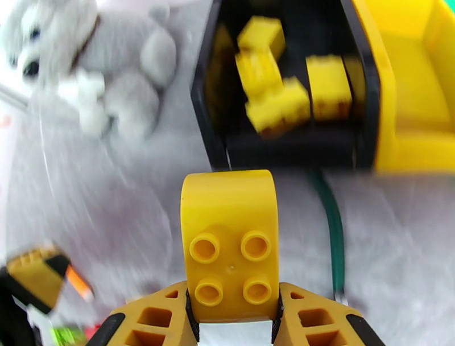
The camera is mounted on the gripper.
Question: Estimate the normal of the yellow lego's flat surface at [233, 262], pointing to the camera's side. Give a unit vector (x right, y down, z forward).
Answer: [-0.01, -0.07, -1.00]

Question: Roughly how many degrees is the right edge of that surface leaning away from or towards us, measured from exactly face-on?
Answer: Away by 1°

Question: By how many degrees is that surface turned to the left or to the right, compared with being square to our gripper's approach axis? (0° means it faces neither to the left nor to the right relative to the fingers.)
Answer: Right by 1°

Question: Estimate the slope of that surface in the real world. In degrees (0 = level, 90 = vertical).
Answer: 21°

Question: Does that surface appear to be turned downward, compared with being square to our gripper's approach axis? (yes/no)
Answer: No

